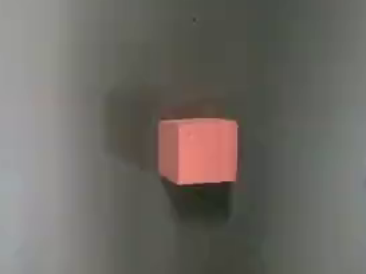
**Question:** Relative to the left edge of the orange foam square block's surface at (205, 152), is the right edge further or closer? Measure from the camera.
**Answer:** further

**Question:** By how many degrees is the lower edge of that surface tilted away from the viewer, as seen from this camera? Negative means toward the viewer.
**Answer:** 10

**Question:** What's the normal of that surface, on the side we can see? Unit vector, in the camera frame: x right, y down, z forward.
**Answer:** x=0.32, y=0.13, z=-0.94

